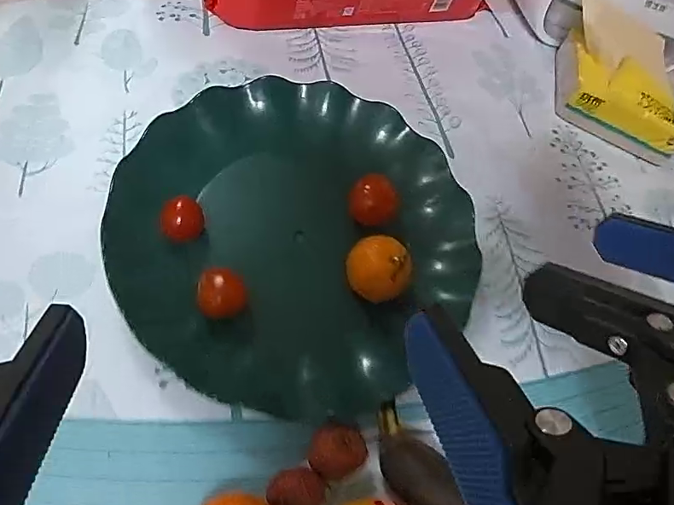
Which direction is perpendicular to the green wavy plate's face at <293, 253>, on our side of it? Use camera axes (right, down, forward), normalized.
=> (0.19, -0.44, -0.88)
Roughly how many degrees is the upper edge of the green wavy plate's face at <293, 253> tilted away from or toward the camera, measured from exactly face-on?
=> 26° away from the camera
